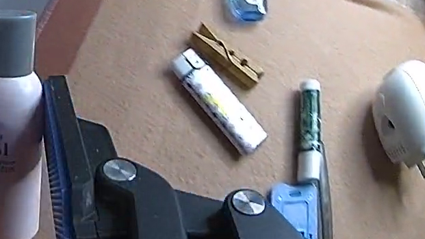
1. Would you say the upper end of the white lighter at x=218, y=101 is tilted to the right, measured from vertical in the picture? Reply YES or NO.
NO
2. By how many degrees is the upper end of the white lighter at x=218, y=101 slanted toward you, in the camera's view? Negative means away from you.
-5
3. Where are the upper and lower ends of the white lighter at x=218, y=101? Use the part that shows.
x=179, y=54 and x=256, y=149
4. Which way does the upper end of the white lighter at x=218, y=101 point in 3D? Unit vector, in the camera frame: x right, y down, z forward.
x=-0.64, y=-0.77, z=0.06
